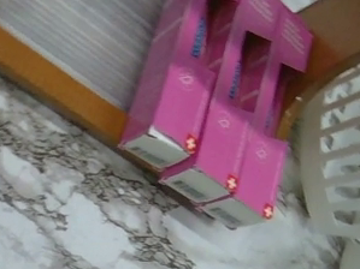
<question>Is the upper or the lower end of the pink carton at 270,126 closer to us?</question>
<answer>The lower end</answer>
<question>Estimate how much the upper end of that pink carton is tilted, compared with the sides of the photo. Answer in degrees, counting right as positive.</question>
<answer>12</answer>
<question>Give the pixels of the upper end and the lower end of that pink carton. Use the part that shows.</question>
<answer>297,4 and 248,229</answer>
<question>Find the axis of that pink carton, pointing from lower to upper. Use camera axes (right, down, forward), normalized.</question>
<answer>(0.16, -0.80, 0.58)</answer>
